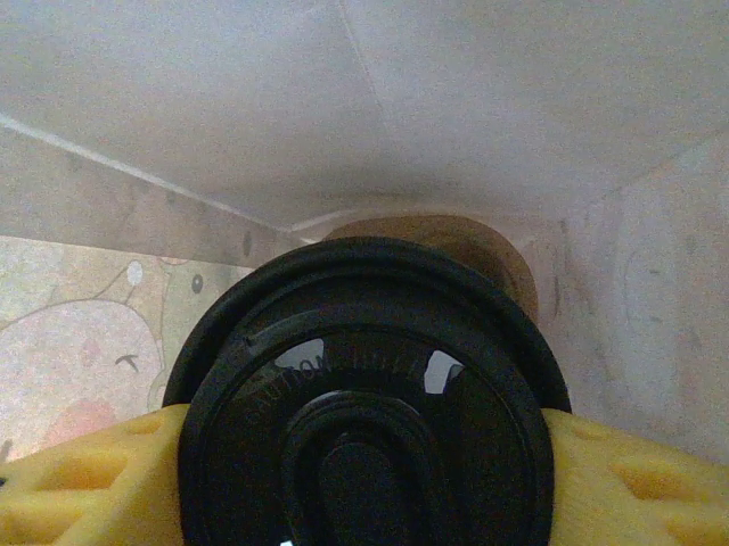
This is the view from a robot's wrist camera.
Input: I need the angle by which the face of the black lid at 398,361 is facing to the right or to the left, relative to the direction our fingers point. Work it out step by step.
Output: Normal (right, down, forward): [-0.02, 0.08, -1.00]
Fingers: [0.01, -0.45, 0.89]
Result: 1 degree to the left.
